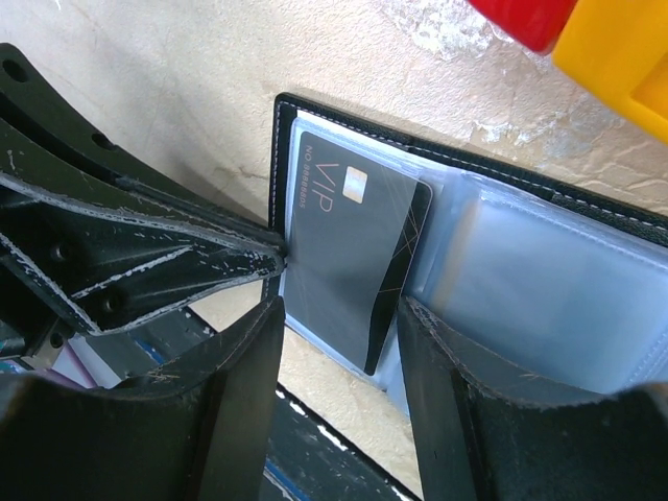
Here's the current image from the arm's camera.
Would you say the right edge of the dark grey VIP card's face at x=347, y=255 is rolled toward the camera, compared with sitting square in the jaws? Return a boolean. true
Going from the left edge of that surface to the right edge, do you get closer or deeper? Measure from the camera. closer
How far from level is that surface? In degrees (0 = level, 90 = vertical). 2°
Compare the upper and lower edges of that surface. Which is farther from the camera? lower
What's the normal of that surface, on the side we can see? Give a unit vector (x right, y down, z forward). x=-0.63, y=0.31, z=-0.71
